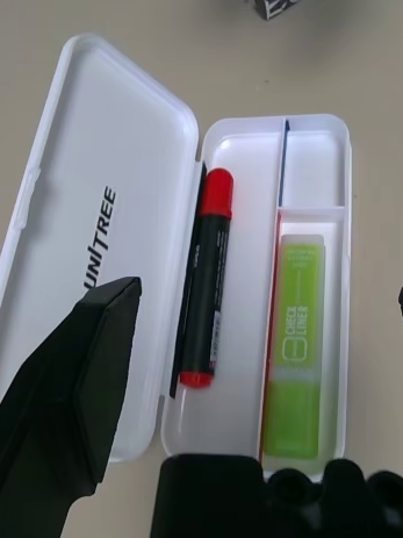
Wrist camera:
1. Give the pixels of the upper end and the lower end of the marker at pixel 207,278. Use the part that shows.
219,168 and 195,387
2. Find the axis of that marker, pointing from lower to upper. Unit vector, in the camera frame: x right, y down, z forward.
(0.11, -0.93, 0.36)
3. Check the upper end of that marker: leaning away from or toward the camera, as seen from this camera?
away from the camera
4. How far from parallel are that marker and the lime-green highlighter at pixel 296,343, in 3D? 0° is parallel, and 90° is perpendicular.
1 degree
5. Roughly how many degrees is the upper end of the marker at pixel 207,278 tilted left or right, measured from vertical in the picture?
6 degrees right
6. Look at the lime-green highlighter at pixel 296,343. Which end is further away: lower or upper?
the upper end
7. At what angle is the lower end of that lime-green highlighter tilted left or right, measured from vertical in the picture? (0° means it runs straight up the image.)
2 degrees left
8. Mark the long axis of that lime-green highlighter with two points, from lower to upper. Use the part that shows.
293,458 and 299,234
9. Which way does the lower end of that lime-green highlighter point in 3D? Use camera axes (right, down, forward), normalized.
(-0.10, 0.93, -0.35)
